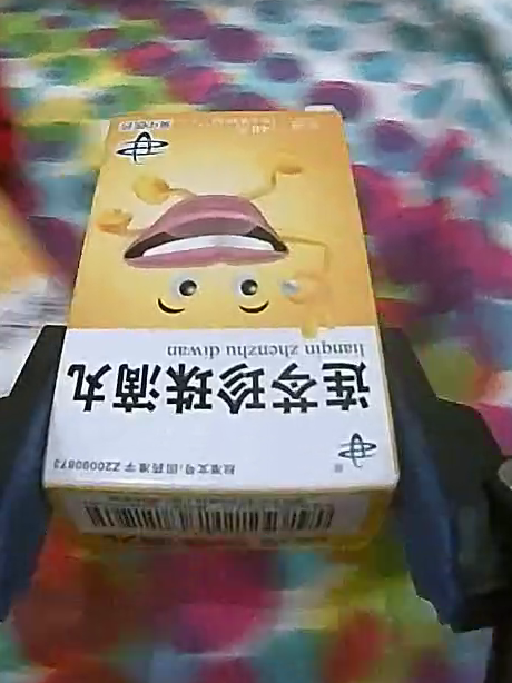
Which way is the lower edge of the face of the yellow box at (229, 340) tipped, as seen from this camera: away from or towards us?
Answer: Towards.
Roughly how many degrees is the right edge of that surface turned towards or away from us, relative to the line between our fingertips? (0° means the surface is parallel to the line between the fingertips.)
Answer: Towards by 2 degrees.
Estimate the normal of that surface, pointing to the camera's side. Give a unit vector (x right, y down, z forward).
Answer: (0.01, -0.51, -0.86)
